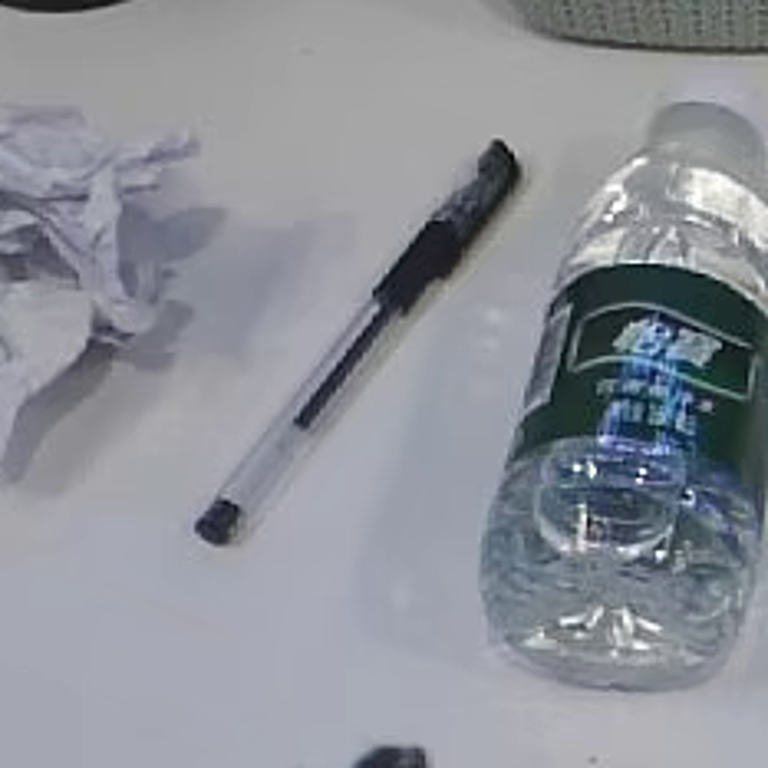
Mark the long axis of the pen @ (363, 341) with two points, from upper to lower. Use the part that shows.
(511, 150) and (208, 540)
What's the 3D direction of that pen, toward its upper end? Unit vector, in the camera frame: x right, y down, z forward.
x=0.53, y=-0.74, z=0.41
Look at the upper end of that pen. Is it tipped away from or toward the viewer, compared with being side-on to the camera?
away
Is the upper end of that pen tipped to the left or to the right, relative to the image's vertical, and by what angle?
right by 38 degrees
